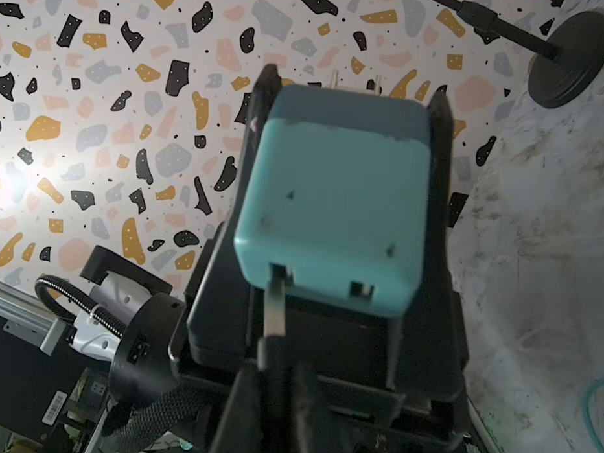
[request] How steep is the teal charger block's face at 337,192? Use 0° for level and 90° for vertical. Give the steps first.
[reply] Normal (right, down, forward): (-0.03, -0.38, -0.92)
Up: (-0.91, -0.39, -0.16)
Result: 71 degrees
